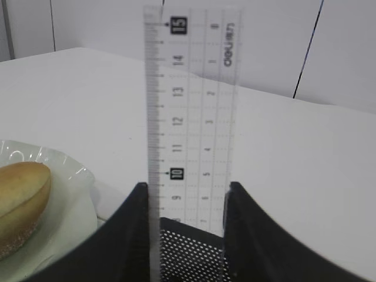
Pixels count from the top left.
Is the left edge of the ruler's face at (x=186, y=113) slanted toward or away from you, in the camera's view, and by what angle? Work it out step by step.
Normal (right, down, forward): (0.00, 0.38, -0.93)
Result: 1 degree away.
